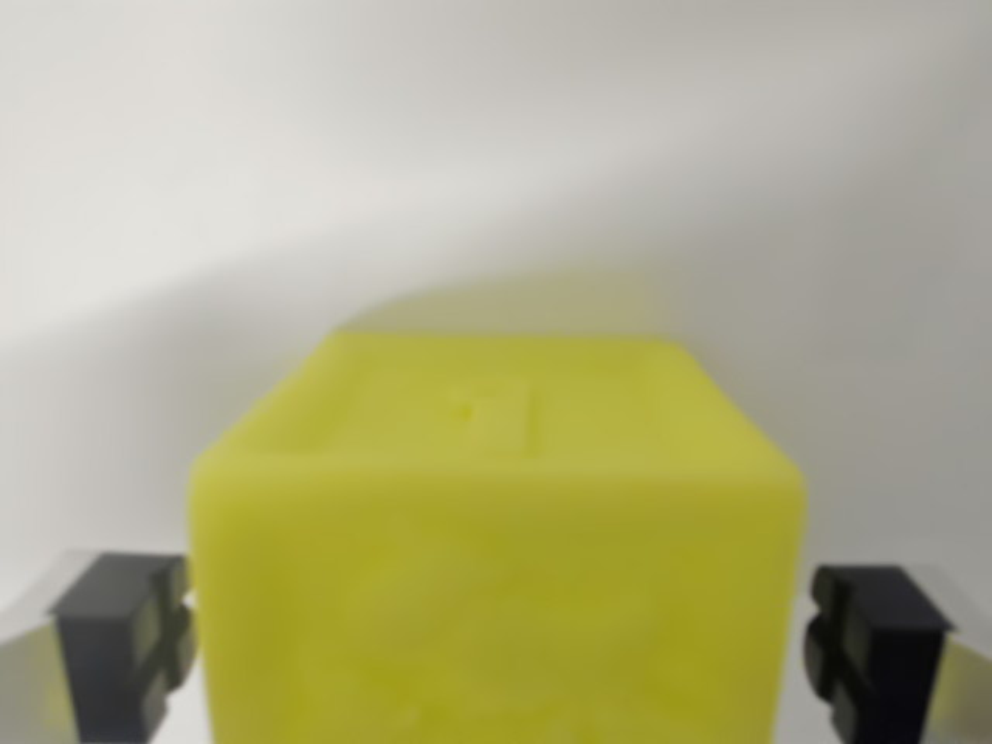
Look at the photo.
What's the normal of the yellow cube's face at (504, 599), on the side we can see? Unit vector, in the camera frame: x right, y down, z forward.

[0.04, 0.23, -0.97]

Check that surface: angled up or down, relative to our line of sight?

down

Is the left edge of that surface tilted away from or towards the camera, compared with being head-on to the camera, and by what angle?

3° towards

